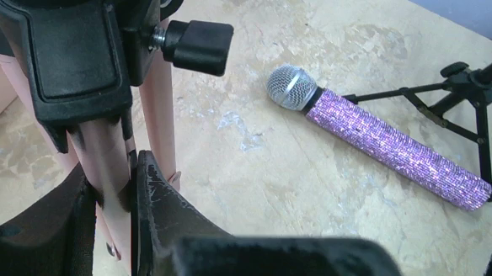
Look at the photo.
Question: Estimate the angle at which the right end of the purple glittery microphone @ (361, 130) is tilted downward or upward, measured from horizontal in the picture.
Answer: 31° downward

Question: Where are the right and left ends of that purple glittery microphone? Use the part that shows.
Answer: (484, 202) and (270, 75)

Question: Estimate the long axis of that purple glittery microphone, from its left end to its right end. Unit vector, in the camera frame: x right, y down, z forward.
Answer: (0.83, 0.56, 0.01)

